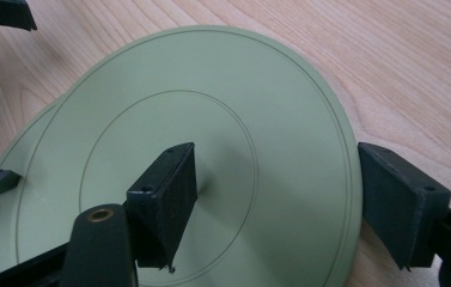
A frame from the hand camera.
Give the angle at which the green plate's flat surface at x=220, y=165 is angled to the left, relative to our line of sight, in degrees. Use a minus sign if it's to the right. 19
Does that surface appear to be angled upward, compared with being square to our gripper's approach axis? yes
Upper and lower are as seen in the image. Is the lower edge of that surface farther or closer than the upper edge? closer
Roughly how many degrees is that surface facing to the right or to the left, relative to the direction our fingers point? 14 degrees left
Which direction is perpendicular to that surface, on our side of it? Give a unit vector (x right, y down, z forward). x=-0.30, y=-0.25, z=-0.92
